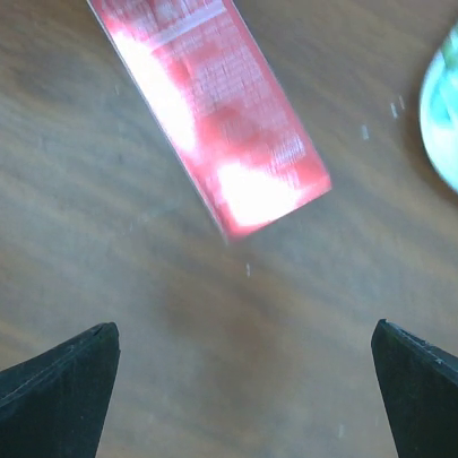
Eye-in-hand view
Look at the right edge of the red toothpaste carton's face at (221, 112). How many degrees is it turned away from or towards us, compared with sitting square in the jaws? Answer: away from us by 2 degrees
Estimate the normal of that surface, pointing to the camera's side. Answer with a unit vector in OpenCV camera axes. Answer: (-0.01, -0.03, -1.00)
